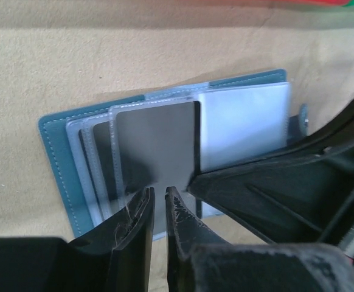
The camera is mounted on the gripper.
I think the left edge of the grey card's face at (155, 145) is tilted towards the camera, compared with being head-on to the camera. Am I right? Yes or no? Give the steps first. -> Normal (right, down, forward): x=0.39, y=0.27, z=-0.88
Result: yes
